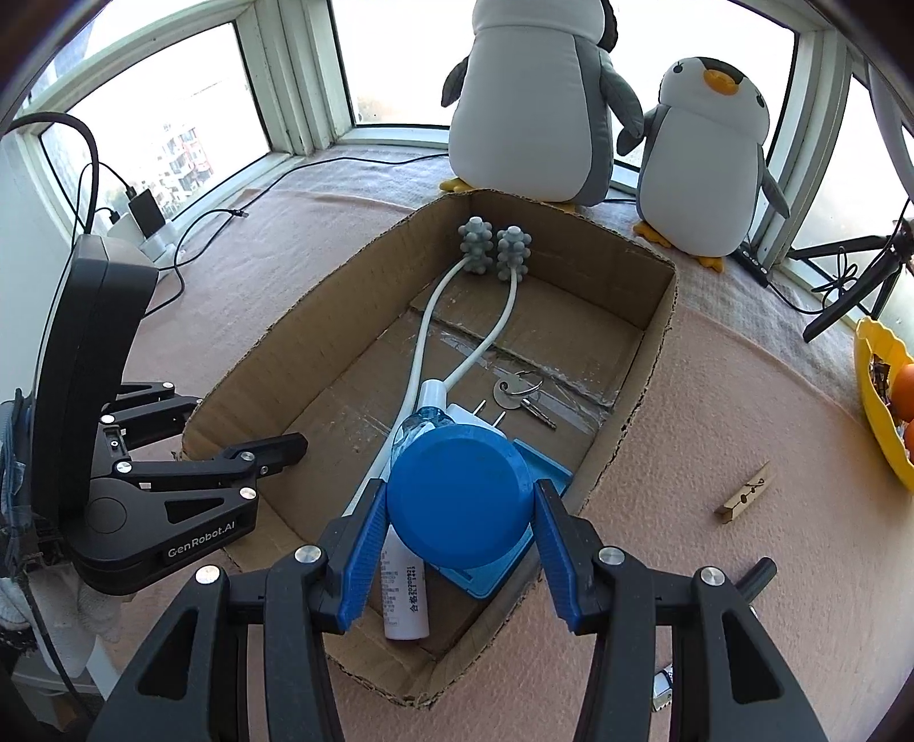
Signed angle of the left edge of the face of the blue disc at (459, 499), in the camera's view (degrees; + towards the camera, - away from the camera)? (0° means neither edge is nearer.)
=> 0
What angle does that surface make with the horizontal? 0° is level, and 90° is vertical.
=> 24 degrees
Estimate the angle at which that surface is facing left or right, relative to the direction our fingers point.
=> 0 degrees
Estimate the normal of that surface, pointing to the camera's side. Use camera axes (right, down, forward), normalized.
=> x=-0.01, y=-0.18, z=-0.98
